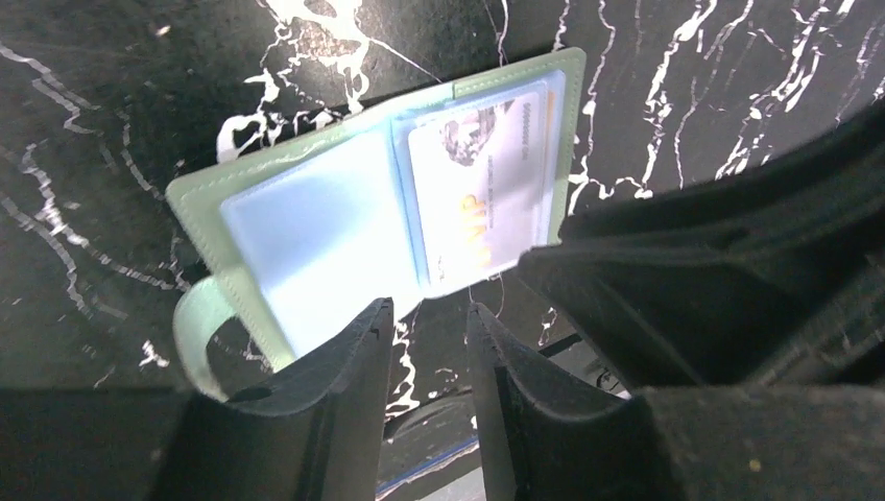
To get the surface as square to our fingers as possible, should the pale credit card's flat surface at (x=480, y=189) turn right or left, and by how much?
turn it 26 degrees left
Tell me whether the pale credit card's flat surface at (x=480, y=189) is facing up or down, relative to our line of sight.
down
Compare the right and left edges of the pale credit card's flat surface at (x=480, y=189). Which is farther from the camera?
right
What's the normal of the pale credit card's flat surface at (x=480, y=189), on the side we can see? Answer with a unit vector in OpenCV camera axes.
(0.44, 0.59, -0.67)
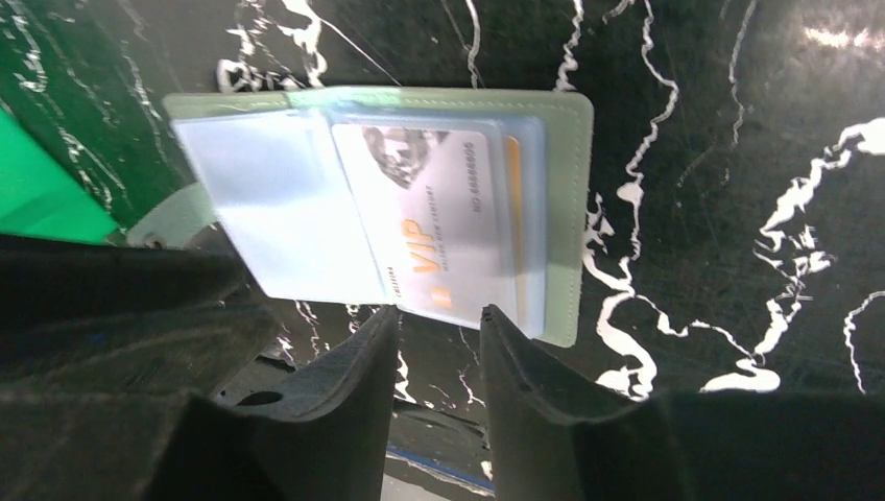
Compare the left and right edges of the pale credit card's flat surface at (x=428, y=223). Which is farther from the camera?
left
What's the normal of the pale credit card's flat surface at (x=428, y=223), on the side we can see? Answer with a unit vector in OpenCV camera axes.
(-0.38, 0.65, -0.66)
